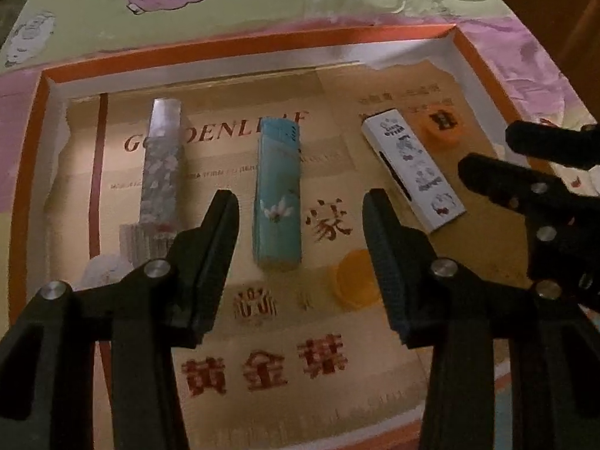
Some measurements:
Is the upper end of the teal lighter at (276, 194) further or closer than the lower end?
further
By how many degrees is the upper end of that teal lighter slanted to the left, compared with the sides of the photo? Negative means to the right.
-3
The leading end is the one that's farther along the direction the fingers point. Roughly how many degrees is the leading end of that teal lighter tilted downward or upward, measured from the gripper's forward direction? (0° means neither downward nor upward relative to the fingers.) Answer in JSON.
{"direction": "up", "degrees": 37}
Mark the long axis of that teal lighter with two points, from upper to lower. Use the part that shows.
(281, 118) and (273, 269)
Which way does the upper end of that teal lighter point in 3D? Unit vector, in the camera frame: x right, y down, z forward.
x=0.02, y=-0.95, z=0.32
